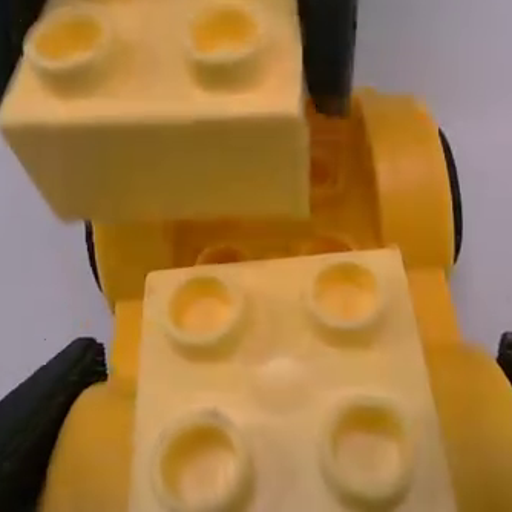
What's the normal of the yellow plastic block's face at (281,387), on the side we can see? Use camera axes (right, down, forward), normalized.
(-0.10, -0.49, -0.87)
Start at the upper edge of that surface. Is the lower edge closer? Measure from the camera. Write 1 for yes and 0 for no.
1
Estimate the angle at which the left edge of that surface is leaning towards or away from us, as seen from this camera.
away from us by 4 degrees
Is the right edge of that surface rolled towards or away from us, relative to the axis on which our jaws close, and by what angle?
towards us by 2 degrees
